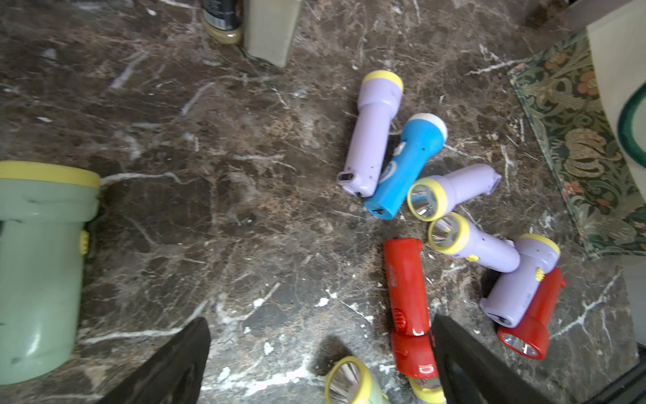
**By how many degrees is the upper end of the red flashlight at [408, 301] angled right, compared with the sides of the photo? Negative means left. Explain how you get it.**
Ends: upper [402, 238]; lower [415, 378]
Result: -6

